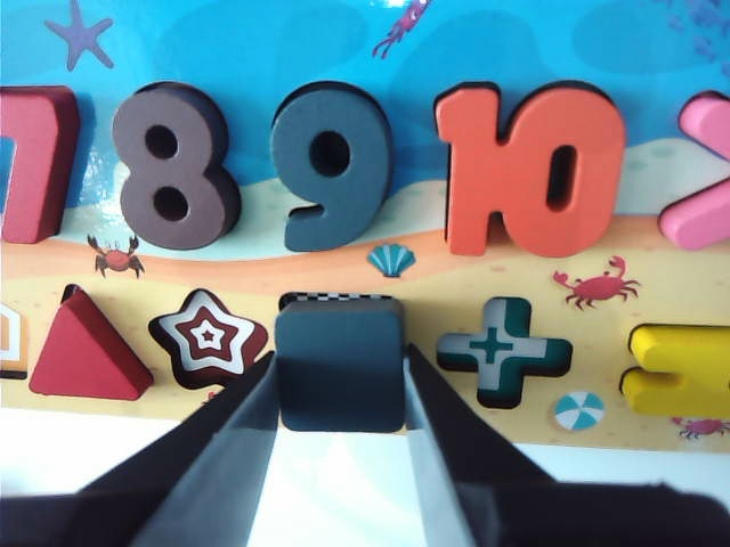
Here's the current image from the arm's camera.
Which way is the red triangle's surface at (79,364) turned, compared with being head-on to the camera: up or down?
Down.
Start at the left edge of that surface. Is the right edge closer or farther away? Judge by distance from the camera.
Closer.
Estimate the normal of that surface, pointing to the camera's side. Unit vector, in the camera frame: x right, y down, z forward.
[-0.12, 0.36, -0.93]
